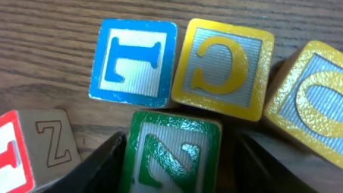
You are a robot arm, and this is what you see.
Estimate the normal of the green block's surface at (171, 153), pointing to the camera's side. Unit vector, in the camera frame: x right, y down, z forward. [-0.17, -0.08, -0.98]
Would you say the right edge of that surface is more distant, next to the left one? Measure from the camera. no
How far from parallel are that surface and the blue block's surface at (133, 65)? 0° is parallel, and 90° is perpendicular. 3 degrees
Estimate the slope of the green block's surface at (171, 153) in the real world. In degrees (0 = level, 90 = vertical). 3 degrees
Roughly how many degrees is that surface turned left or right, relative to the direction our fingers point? left by 10 degrees
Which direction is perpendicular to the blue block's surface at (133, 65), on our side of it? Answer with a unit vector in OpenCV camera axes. [-0.22, -0.04, -0.98]
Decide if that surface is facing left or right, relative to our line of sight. left
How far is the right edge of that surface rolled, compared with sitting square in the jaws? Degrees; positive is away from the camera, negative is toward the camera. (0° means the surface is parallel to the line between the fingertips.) -10
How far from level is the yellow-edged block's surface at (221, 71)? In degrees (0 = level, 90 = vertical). 0 degrees
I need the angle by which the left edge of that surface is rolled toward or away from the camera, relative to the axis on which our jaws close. away by 10 degrees
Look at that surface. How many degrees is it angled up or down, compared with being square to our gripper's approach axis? up by 37 degrees
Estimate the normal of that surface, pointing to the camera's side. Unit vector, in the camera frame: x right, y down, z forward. [-0.21, -0.05, -0.98]
